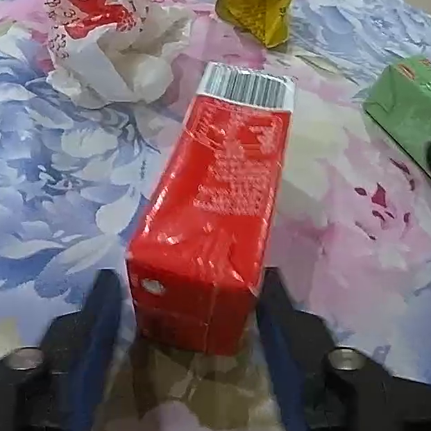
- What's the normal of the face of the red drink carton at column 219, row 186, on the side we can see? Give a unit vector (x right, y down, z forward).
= (0.11, -0.60, -0.79)
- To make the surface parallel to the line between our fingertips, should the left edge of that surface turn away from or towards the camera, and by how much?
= turn it 2° away from the camera
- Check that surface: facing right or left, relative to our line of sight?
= right
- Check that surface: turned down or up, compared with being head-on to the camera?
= up
